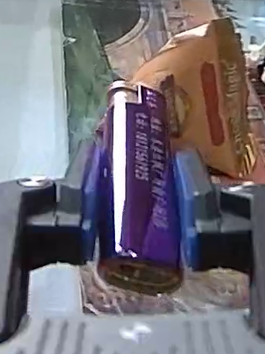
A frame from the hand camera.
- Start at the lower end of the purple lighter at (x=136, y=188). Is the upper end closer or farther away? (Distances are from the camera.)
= farther away
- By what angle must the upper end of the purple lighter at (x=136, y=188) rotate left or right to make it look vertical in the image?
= turn it right by 1 degree
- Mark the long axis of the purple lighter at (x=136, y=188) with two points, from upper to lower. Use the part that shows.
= (x=134, y=81) and (x=139, y=294)
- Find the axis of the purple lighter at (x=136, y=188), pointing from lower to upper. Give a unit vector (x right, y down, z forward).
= x=-0.01, y=-0.73, z=0.69
